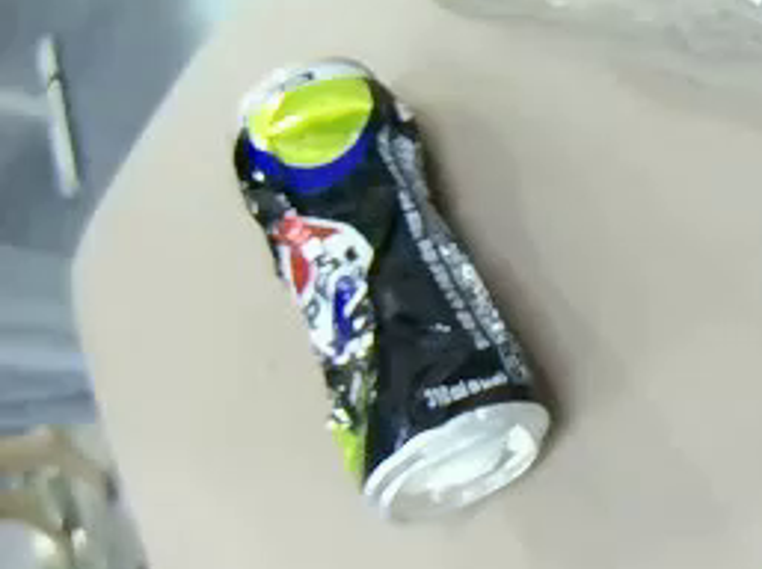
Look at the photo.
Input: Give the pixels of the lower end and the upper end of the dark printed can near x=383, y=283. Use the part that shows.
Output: x=481, y=497 and x=301, y=62
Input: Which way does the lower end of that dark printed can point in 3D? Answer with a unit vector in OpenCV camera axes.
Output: (0.34, 0.79, -0.51)
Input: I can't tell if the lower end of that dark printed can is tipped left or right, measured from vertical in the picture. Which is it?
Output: right
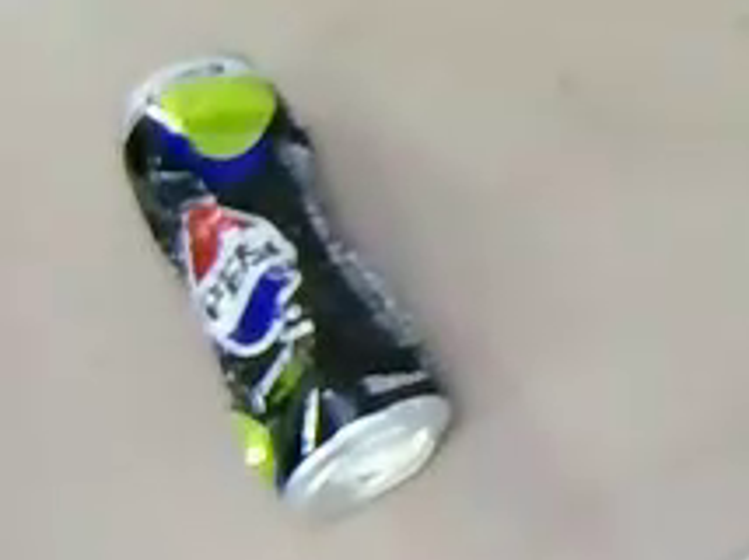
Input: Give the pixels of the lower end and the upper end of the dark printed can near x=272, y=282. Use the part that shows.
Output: x=383, y=494 and x=179, y=63
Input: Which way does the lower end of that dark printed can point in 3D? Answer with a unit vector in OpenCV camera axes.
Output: (0.44, 0.81, -0.38)
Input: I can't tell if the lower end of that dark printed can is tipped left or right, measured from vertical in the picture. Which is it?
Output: right
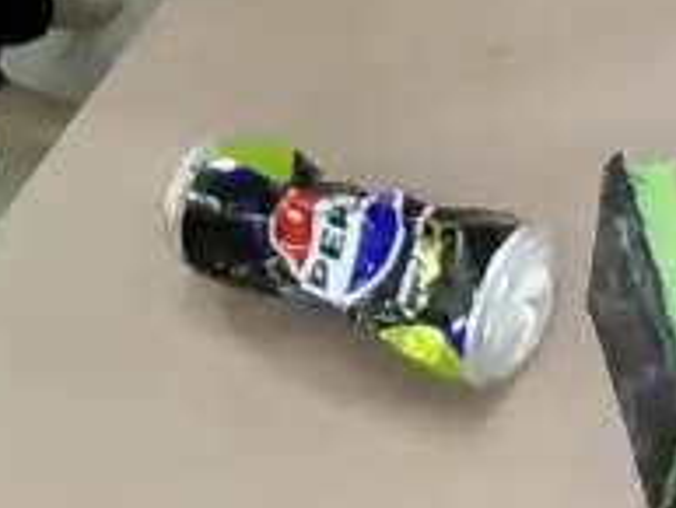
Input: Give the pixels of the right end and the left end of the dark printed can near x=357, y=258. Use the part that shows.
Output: x=544, y=331 and x=172, y=181
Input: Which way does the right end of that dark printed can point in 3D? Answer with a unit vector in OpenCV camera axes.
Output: (0.81, 0.34, -0.48)
